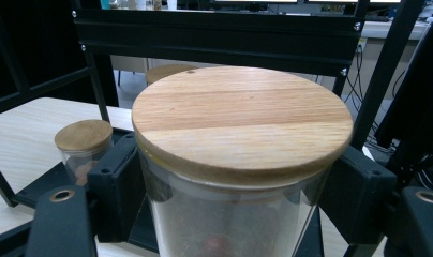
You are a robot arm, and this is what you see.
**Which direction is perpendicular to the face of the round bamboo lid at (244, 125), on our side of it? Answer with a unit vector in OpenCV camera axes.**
[0.04, -0.82, -0.57]

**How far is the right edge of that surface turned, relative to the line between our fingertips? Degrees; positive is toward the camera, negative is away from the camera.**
0

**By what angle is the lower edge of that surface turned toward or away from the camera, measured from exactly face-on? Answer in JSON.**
{"direction": "toward", "degrees": 56}

